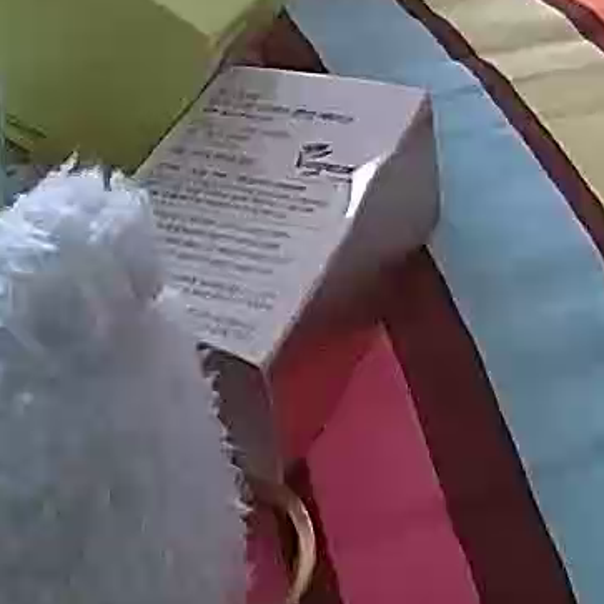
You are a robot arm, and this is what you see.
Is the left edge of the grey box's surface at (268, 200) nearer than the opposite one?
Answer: no
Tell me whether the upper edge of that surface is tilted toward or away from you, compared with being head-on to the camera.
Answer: away
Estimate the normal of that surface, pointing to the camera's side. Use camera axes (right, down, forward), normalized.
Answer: (-0.11, -0.70, -0.70)
